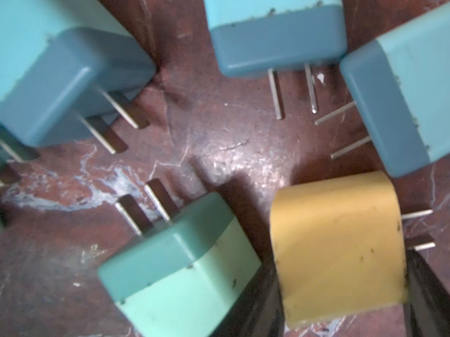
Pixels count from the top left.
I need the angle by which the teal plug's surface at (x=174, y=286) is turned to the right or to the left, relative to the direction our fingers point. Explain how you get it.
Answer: Normal (right, down, forward): (-0.42, 0.31, -0.85)
Fingers: (0.37, -0.59, 0.72)
Result: 0 deg
